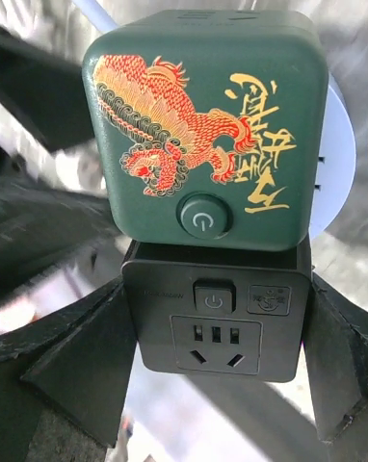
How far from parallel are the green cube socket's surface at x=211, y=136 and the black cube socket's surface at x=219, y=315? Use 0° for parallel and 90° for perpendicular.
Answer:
3°.
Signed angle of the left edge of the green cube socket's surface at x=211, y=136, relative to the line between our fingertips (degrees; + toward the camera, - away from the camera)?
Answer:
-7
